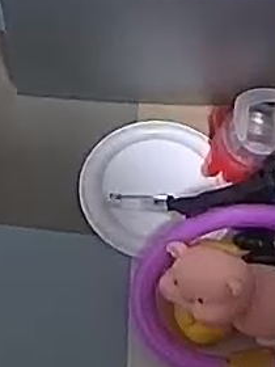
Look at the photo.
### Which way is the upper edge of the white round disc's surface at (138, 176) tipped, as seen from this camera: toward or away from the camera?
Away.

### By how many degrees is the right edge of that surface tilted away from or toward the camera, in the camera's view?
5 degrees away.

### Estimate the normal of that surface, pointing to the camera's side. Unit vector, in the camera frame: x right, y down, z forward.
[0.07, -0.33, -0.94]

